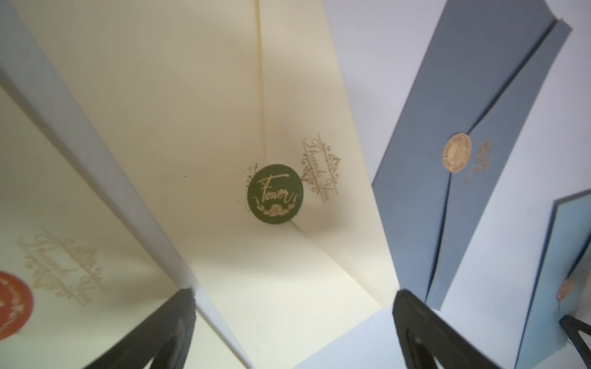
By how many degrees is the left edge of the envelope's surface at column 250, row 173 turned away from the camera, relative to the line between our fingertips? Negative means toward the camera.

-16

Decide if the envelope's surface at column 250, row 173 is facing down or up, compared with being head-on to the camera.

down

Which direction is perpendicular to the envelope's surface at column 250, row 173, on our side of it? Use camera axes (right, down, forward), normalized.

[0.28, 0.25, -0.93]

